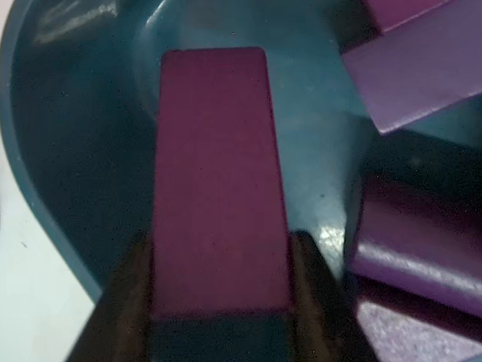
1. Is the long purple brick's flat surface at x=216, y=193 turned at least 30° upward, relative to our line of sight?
no
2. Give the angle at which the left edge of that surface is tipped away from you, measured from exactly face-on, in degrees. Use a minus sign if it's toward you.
6
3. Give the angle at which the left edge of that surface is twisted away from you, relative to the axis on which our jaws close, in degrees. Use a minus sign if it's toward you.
6
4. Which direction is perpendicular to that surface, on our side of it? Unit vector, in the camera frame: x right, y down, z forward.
x=-0.06, y=-0.31, z=-0.95
